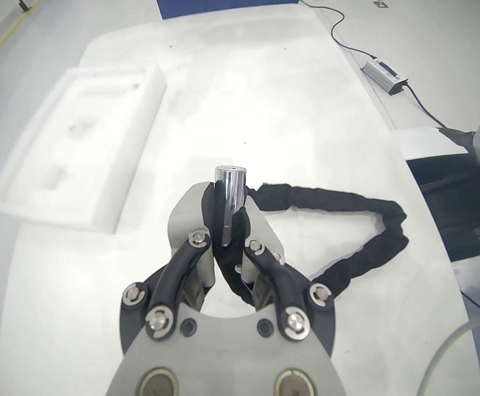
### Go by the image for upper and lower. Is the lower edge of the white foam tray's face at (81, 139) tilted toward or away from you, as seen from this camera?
Toward.

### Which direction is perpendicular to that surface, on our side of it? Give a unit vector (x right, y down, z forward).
(-0.02, -0.39, -0.92)

